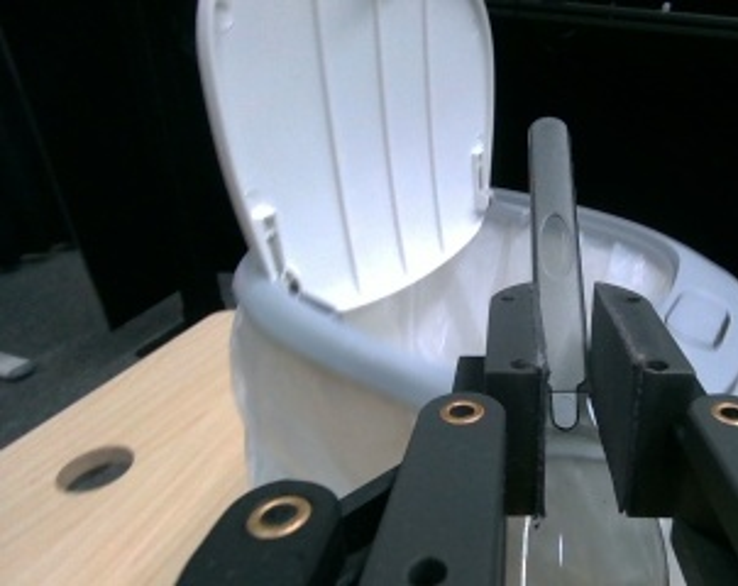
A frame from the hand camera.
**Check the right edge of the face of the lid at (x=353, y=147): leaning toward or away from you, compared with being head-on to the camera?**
Away.

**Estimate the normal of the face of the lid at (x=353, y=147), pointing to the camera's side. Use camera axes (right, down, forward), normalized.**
(0.73, 0.19, -0.66)

